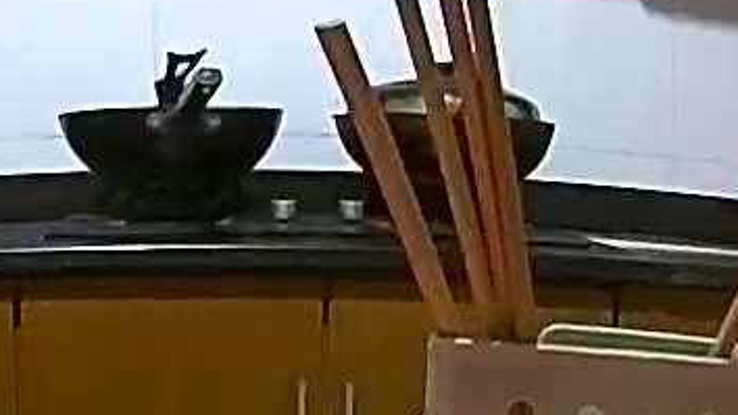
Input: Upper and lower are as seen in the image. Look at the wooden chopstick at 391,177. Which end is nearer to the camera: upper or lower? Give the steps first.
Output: Ends: upper 328,23; lower 450,333
Axis, lower to upper (right, down, forward): x=-0.34, y=-0.88, z=-0.33
Result: The upper end.
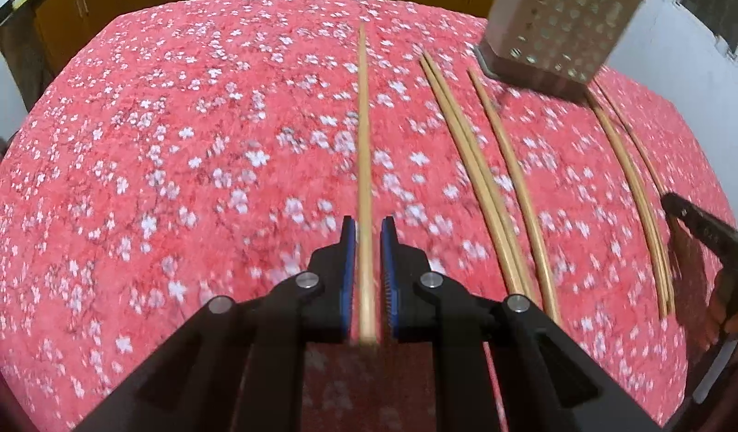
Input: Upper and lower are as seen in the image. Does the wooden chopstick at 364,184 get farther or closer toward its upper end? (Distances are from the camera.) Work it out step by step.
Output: Ends: upper 362,23; lower 367,344
Axis, lower to upper (right, down, forward): x=-0.02, y=-0.89, z=0.45
Result: Farther.
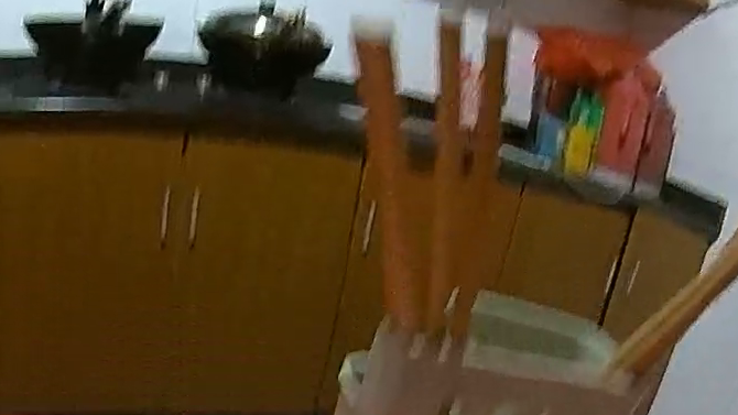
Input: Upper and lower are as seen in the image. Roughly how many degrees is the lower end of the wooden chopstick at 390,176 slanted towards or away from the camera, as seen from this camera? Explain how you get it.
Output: Ends: lower 403,332; upper 367,22
Axis, upper to lower (right, down, forward): x=0.08, y=0.81, z=0.58
Result: 35° away from the camera.
